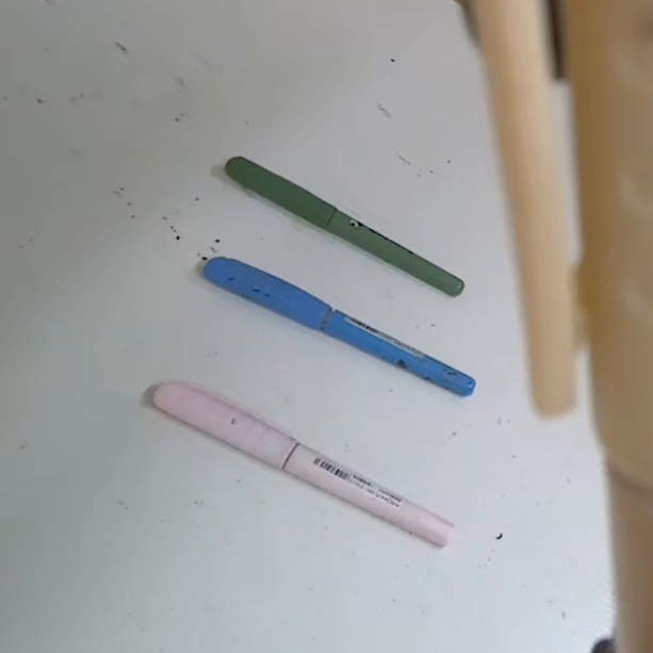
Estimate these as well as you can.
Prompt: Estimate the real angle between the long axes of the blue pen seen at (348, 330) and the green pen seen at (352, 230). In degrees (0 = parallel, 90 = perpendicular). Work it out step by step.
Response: Ends: right (473, 391); left (206, 260)
Axis, left to right (right, down, forward): x=0.88, y=0.46, z=-0.09
Other ends: right (462, 290); left (226, 162)
Other axis, left to right: x=0.88, y=0.47, z=-0.10
Result: 1 degree.

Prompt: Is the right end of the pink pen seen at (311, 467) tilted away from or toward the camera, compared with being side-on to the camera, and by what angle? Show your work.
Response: Ends: right (450, 539); left (154, 385)
Axis, left to right (right, down, forward): x=0.84, y=0.50, z=-0.20
Result: Toward by 8 degrees.

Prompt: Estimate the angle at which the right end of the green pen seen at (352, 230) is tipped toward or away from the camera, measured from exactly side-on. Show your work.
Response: Ends: right (462, 290); left (226, 162)
Axis, left to right (right, down, forward): x=0.88, y=0.47, z=-0.10
Result: Toward by 8 degrees.

